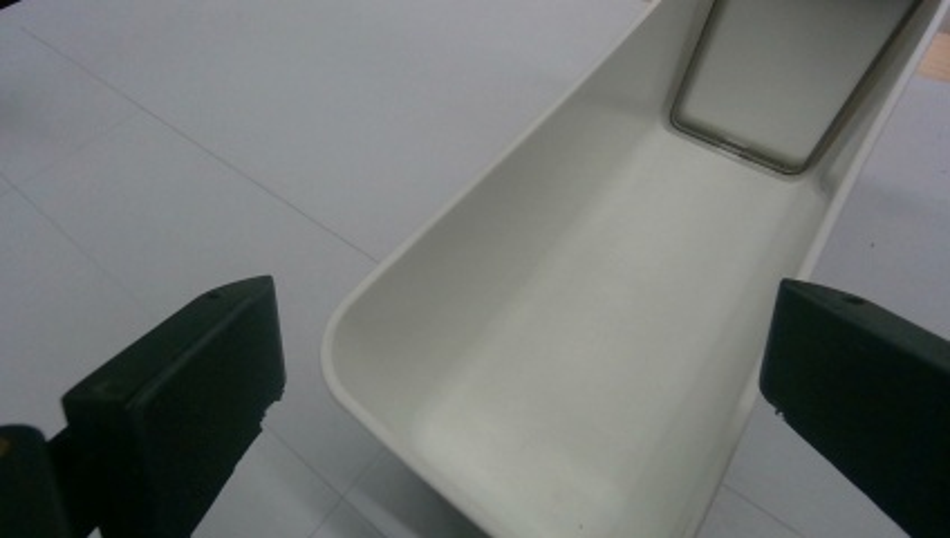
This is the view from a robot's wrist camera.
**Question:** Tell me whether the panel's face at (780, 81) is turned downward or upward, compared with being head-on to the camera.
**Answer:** down

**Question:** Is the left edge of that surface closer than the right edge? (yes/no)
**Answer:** no

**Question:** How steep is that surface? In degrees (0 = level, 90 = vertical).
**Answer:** 76 degrees

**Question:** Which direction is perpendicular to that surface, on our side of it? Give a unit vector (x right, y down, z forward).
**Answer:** [-0.63, 0.52, -0.57]

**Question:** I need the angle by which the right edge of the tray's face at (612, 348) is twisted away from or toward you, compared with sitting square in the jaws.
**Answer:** toward by 3 degrees

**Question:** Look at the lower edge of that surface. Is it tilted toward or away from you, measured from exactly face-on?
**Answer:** toward

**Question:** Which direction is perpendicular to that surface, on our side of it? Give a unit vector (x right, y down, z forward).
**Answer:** [-0.04, -0.52, -0.85]

